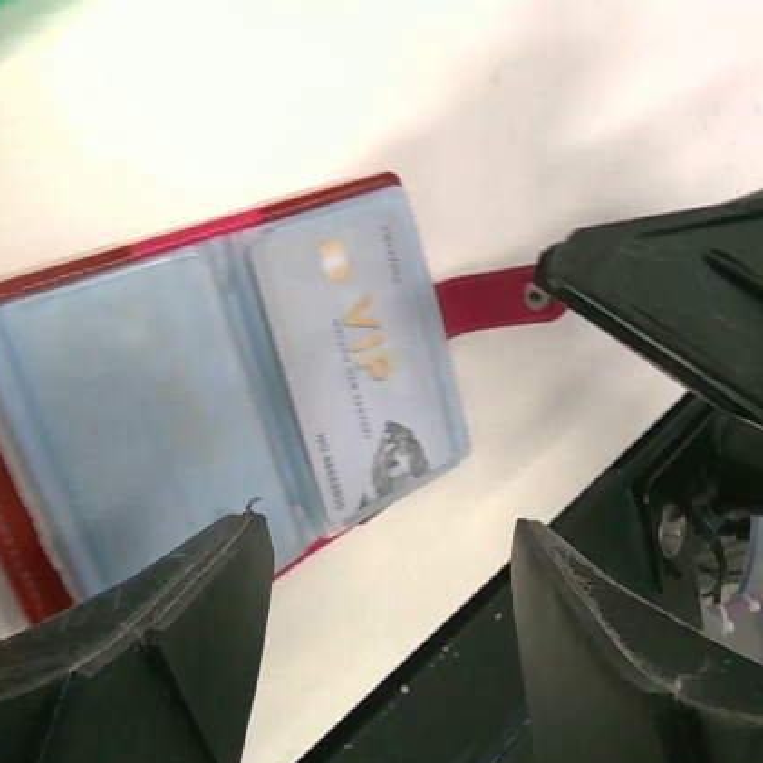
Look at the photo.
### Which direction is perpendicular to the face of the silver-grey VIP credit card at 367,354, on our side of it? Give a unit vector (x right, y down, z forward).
[0.68, -0.02, -0.73]

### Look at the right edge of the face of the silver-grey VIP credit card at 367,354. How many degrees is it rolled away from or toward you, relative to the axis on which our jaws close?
away by 46 degrees

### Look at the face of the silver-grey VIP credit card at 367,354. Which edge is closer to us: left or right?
left

